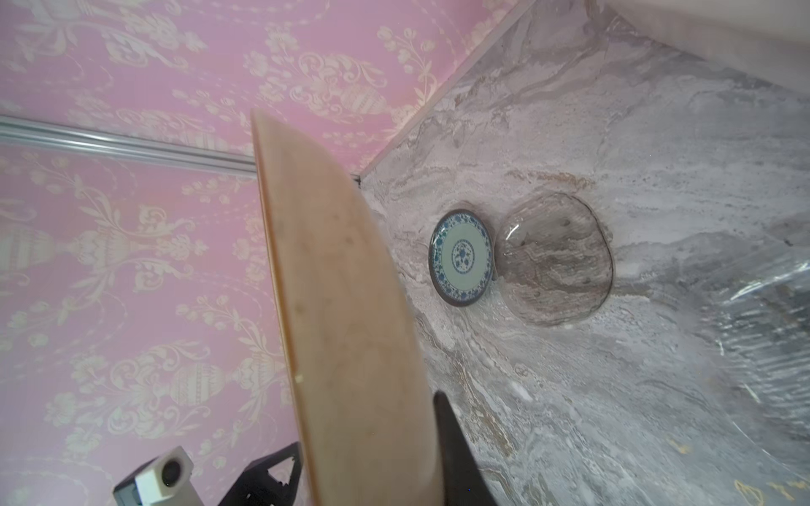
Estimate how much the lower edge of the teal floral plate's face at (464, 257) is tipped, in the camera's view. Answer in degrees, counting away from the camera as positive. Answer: 1
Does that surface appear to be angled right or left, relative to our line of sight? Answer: Left.
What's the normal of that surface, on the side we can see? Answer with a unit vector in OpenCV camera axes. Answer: [-0.84, 0.00, -0.54]
